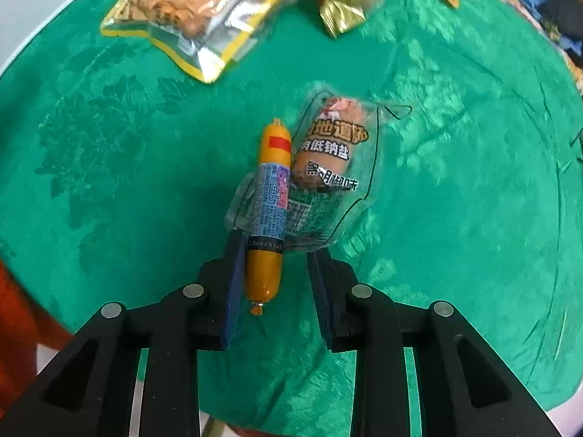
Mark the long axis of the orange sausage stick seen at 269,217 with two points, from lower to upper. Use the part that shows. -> 261,315 and 277,119
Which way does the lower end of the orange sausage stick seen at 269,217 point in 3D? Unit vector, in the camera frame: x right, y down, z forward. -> [-0.06, 0.97, -0.24]
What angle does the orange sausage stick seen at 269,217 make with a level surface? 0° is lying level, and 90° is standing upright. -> 2°
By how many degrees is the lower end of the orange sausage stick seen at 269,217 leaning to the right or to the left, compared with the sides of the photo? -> 5° to the left
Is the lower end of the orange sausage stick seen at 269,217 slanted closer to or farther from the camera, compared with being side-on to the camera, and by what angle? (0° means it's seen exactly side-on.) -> 16° closer to the camera
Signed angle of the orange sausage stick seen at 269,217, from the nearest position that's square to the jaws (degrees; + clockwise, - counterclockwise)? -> 6
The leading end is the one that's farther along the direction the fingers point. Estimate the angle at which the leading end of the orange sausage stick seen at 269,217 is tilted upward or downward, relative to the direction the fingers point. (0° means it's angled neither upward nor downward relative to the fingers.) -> 51° upward
